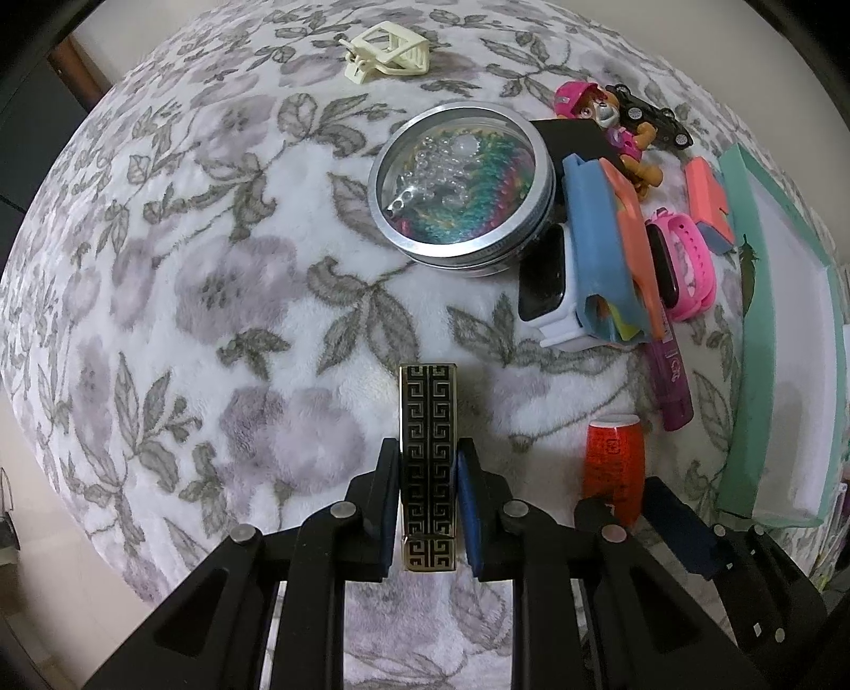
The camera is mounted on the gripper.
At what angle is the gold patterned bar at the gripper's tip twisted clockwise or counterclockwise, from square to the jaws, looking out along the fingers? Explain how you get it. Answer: Ends: upper (426, 363); lower (430, 571)
Axis, lower to upper (right, down, forward): [-0.02, -0.99, 0.16]
Fingers: [-0.02, -0.20, 0.98]
Result: Counterclockwise by 1 deg.
